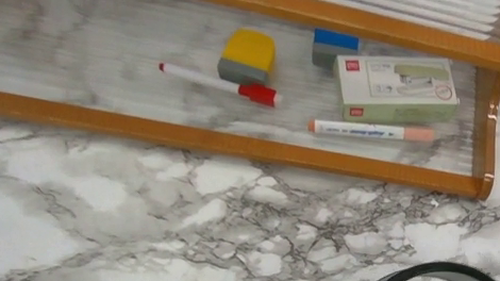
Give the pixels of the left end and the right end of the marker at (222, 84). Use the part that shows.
(158, 66) and (278, 100)
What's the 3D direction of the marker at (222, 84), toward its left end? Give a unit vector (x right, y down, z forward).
(-0.95, -0.22, 0.24)
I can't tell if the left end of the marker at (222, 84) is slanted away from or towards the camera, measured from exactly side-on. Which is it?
away
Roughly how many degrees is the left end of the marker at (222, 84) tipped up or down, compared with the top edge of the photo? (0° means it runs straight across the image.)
16 degrees up
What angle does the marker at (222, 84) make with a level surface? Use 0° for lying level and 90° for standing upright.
0 degrees
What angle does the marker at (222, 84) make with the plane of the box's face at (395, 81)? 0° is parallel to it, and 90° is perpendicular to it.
1 degree
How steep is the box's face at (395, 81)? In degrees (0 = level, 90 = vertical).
1 degree
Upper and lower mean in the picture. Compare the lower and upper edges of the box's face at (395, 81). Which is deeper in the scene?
upper
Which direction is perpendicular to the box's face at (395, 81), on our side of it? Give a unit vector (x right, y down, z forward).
(-0.11, -0.50, -0.86)
